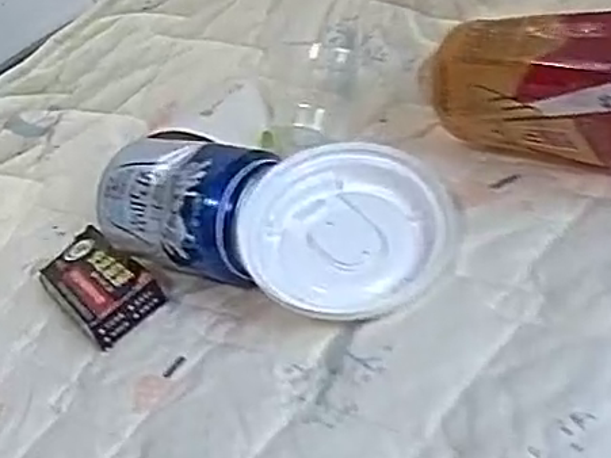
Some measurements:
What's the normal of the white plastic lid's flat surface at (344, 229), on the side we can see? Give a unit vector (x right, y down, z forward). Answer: (0.04, -0.56, -0.82)
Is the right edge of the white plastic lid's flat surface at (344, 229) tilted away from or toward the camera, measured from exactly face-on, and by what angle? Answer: 6 degrees away from the camera
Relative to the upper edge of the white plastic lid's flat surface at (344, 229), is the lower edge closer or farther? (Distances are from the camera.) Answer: closer
